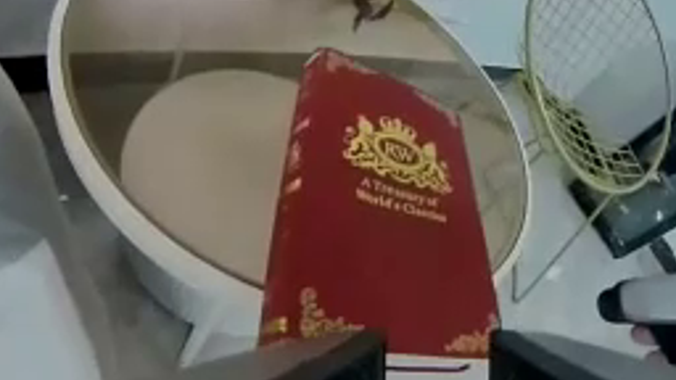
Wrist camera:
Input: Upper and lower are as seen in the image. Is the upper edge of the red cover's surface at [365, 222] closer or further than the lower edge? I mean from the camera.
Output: further
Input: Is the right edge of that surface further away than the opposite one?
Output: yes
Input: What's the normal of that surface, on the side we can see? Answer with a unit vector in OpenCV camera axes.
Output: [0.41, -0.50, -0.76]
